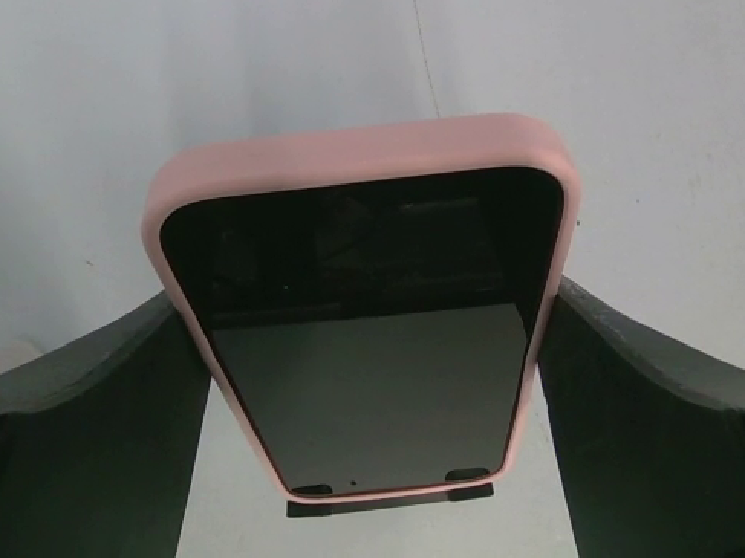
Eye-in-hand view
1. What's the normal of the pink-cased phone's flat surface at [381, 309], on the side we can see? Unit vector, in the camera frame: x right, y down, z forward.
x=0.06, y=0.80, z=-0.60
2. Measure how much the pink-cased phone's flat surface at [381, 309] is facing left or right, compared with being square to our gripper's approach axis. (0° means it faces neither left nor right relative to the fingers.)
Right by 4°.
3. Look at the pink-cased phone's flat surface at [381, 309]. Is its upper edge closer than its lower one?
Yes.
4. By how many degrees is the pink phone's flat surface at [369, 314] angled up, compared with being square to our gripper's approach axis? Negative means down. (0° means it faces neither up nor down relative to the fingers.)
5
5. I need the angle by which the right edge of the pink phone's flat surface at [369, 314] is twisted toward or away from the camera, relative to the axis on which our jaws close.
Away by 4°.
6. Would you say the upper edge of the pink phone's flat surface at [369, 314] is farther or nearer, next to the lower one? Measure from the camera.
Nearer.
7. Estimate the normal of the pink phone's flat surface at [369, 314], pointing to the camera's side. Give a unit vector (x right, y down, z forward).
x=0.06, y=0.80, z=-0.60
